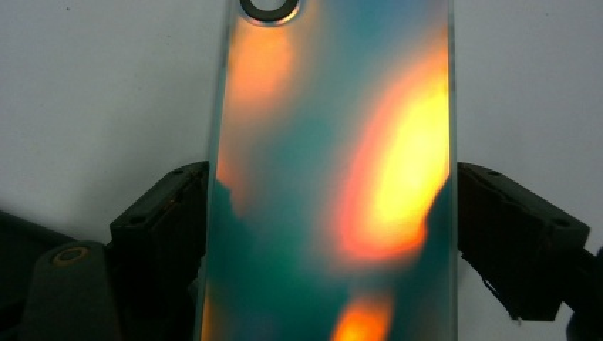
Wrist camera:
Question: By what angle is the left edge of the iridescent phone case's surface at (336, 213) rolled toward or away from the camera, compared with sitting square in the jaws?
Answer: Away by 2°.

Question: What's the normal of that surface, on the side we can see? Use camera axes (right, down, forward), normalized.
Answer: (-0.03, -0.15, -0.99)

